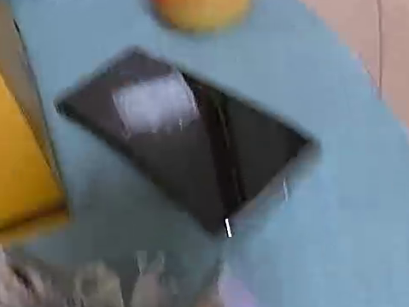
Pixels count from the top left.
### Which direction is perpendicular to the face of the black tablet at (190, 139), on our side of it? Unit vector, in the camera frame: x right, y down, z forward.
(-0.16, -0.72, -0.68)

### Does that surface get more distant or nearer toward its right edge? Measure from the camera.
nearer

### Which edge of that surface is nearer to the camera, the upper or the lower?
lower

